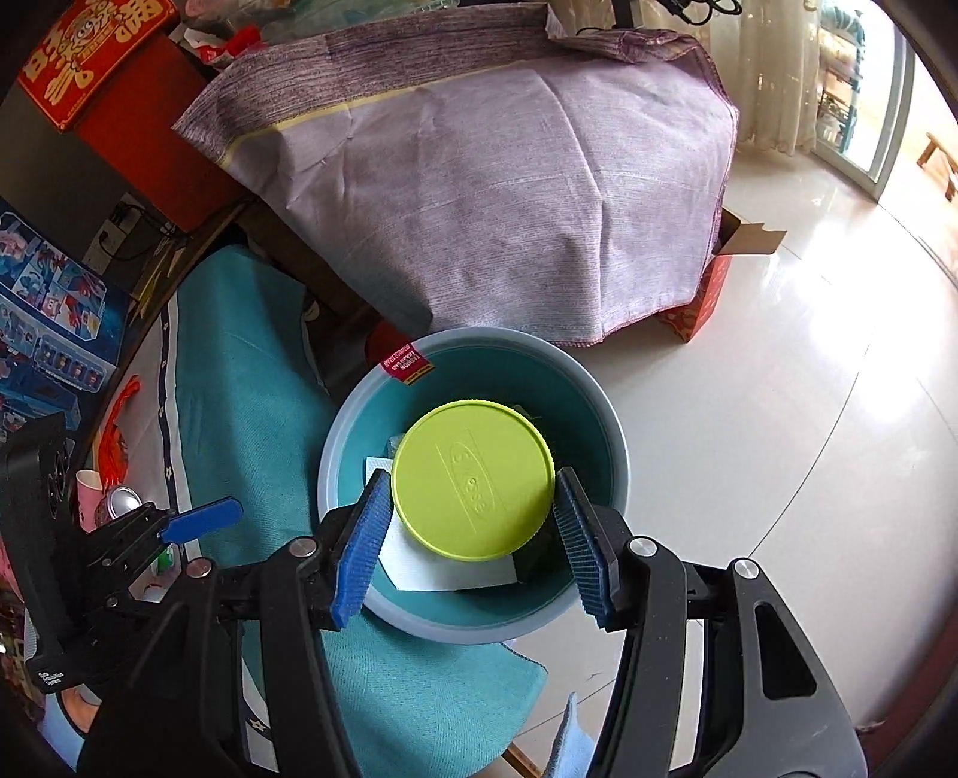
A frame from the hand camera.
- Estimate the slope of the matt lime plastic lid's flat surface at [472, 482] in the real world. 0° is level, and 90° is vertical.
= 20°
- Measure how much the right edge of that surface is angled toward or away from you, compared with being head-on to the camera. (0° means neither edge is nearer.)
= Toward me by 1°
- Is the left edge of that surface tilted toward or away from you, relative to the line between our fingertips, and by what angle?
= Away from me by 1°
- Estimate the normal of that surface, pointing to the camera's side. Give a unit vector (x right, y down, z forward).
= x=0.00, y=-0.21, z=-0.98
